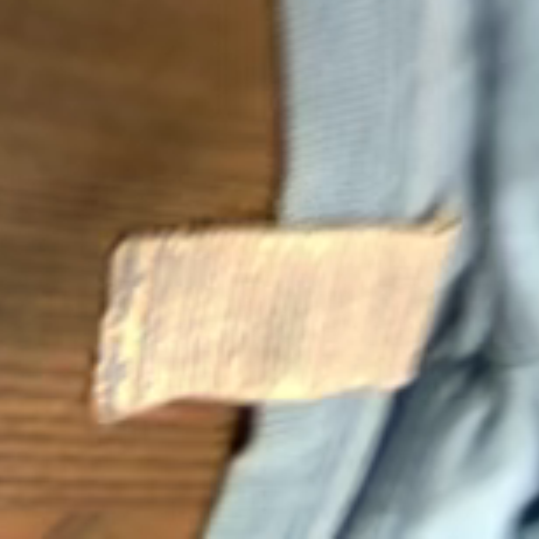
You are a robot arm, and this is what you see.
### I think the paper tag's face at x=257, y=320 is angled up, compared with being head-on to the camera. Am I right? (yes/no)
No.

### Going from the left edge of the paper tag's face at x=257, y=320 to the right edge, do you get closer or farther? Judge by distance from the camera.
Farther.

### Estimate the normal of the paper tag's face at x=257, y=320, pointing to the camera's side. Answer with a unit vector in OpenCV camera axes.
x=0.41, y=0.58, z=-0.71

